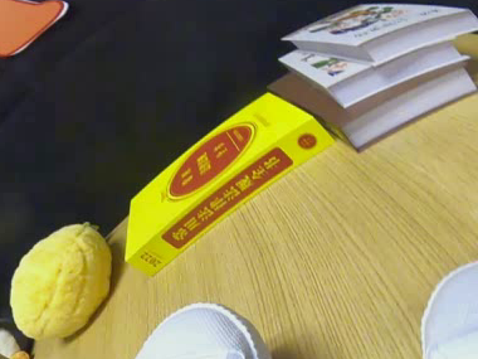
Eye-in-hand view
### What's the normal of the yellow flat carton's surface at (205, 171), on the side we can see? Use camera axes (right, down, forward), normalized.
[-0.65, -0.66, -0.38]

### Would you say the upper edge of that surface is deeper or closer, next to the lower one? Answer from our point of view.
deeper

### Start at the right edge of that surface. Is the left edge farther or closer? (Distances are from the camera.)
farther

